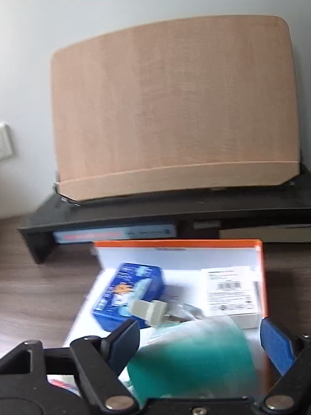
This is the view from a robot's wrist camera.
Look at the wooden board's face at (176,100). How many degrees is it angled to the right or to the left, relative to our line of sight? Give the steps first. Normal (right, down, forward): [-0.24, 0.22, -0.95]
Result: 10° left
